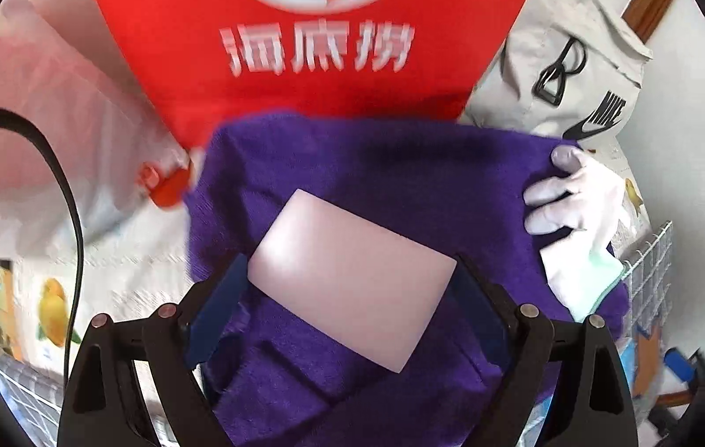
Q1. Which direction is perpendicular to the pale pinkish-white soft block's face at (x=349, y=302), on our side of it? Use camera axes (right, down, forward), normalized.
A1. (-0.18, -0.44, -0.88)

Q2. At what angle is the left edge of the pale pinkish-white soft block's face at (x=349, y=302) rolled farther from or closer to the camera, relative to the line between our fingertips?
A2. 12 degrees farther

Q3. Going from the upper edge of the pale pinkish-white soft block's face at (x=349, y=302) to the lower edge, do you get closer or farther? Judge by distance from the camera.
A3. closer

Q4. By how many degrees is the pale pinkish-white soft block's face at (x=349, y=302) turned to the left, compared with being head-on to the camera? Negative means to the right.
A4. 11

